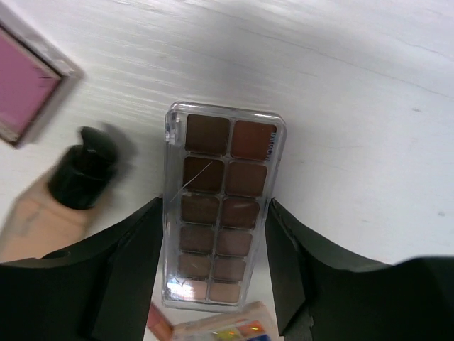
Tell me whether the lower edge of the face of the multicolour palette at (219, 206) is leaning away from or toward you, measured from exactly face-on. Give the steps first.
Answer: Normal (right, down, forward): (0.01, 0.44, -0.90)
Result: away
